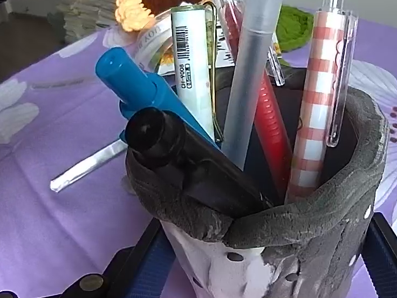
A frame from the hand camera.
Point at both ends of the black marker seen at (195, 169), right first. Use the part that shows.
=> (264, 216) and (129, 120)
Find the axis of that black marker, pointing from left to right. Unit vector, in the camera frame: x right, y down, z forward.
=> (0.64, 0.49, 0.59)
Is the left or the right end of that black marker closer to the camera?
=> The left end
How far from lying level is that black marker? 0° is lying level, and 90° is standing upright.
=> 58 degrees
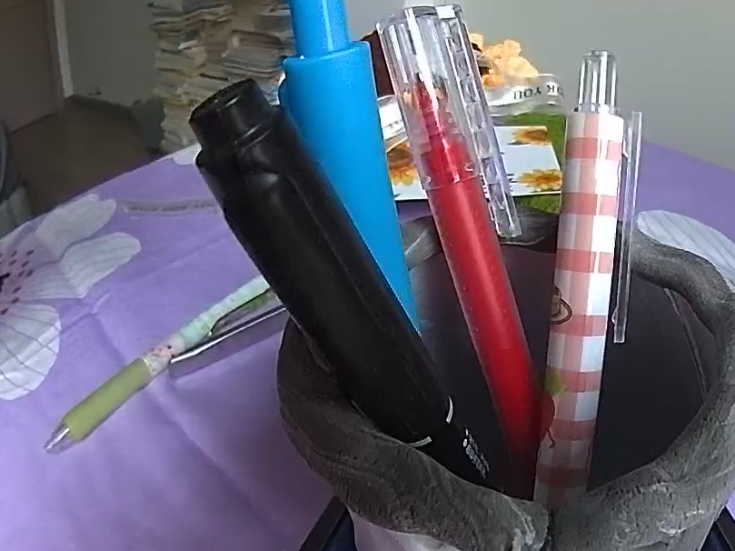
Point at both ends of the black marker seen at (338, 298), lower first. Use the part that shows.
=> (478, 493) and (212, 95)
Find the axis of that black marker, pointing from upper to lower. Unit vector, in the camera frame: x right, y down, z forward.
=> (0.52, 0.81, 0.28)
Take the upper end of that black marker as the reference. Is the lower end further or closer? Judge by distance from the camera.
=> Further
